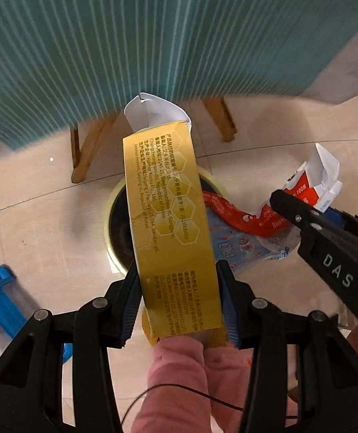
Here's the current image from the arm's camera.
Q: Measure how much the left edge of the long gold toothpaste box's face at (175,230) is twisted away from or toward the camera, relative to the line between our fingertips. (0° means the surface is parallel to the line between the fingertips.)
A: away by 7°
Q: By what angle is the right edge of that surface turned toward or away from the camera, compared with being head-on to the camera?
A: toward by 8°
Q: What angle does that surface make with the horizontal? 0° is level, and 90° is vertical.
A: 12°
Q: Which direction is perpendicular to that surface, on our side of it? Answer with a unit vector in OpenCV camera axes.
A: [-0.12, -0.06, -0.99]
